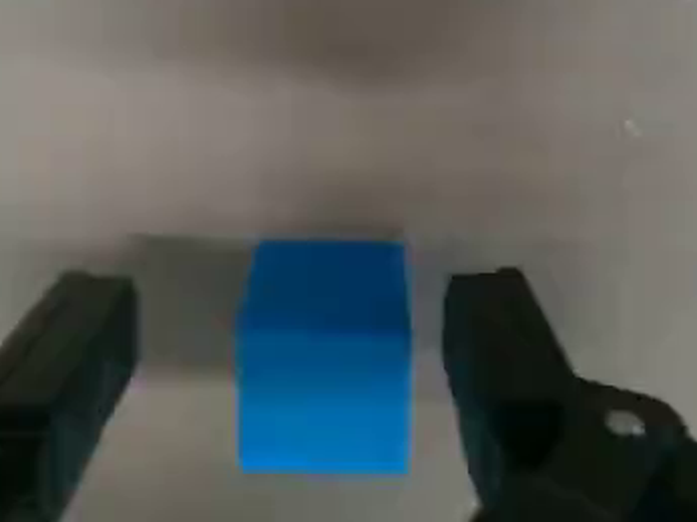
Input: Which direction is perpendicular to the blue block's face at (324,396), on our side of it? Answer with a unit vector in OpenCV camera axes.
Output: (-0.01, 0.43, -0.90)
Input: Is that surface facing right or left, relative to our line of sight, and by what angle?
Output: 3 deg left
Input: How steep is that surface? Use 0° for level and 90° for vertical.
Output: 4 deg
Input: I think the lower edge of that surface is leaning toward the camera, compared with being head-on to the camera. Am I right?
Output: no
